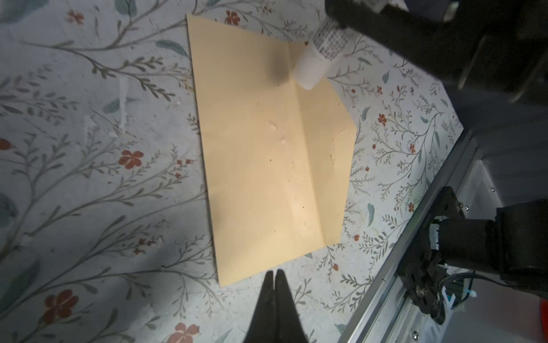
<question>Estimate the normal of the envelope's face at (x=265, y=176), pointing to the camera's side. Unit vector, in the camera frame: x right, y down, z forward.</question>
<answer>(0.45, -0.19, -0.87)</answer>
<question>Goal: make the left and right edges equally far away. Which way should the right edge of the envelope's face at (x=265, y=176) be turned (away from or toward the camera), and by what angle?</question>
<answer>turn it toward the camera by 25 deg</answer>
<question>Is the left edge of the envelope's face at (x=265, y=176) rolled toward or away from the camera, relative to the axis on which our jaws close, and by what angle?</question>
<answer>toward by 26 deg</answer>
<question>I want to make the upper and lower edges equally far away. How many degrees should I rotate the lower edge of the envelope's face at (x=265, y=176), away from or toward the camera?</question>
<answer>turn it away from the camera by 11 deg</answer>
